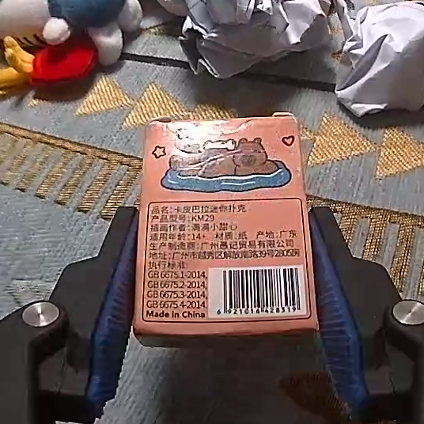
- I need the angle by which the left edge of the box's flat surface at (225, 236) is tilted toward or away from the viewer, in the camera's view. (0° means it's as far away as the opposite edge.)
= away from the viewer by 1°
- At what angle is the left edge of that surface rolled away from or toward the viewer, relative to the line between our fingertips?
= away from the viewer by 2°
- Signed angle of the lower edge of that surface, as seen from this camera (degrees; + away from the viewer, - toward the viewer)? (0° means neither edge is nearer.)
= -20
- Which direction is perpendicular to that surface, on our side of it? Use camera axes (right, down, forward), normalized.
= x=-0.05, y=-0.39, z=-0.92
